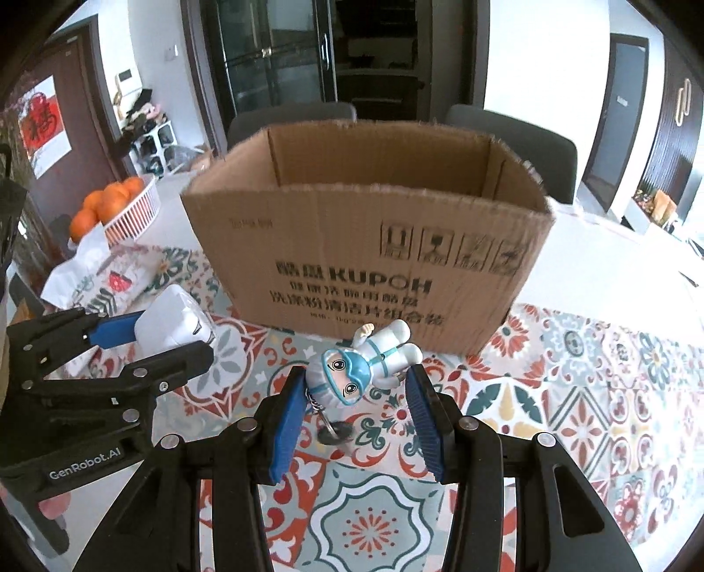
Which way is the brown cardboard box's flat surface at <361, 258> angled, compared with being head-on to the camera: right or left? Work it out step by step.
Normal (right, down, forward): (-0.22, 0.74, -0.64)
Result: Left

